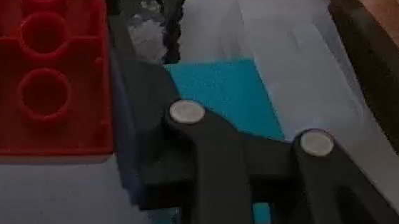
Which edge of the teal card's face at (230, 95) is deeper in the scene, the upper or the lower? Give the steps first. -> Normal (right, down, forward): x=0.35, y=-0.50, z=-0.79
Result: The upper edge
